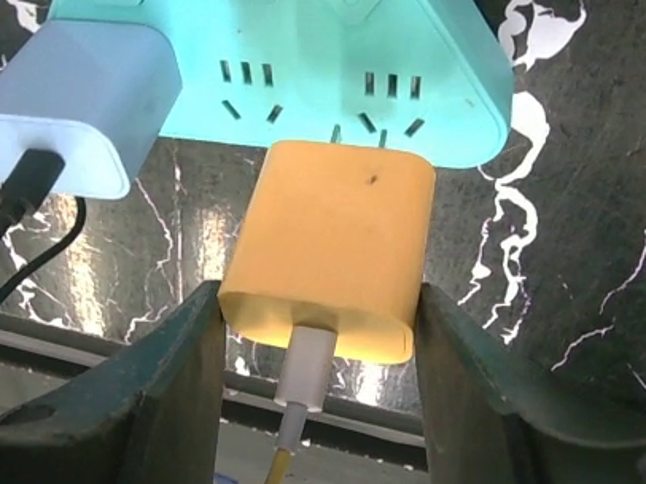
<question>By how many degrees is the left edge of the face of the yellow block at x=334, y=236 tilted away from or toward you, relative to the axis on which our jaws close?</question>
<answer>away by 4°</answer>
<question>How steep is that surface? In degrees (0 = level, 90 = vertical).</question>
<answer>66°</answer>
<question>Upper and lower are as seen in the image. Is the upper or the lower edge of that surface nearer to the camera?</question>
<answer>lower</answer>
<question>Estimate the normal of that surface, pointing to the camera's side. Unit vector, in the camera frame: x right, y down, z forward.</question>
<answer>(-0.09, -0.45, -0.89)</answer>
